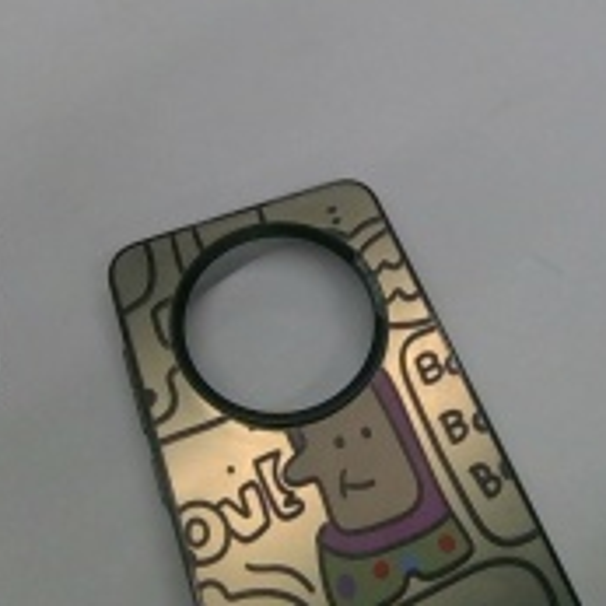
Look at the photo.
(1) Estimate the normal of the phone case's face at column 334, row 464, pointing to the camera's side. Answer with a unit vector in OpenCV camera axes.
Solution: (0.01, -0.37, -0.93)
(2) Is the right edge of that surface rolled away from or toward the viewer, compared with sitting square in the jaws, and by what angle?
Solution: toward by 1°
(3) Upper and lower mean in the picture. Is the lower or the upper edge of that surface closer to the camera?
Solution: lower
